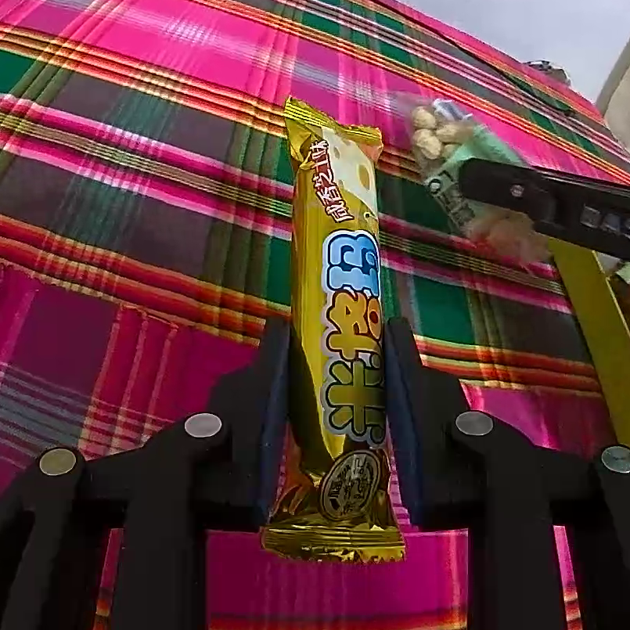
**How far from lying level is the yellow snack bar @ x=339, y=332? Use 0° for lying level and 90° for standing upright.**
11°

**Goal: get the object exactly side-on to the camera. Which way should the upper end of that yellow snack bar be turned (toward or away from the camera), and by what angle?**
turn it 23° toward the camera

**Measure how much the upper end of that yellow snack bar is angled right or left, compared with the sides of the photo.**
1° left

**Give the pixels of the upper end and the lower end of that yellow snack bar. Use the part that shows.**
x=334, y=96 and x=343, y=564

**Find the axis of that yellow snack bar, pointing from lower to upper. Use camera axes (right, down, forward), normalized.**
x=0.00, y=-0.94, z=0.35

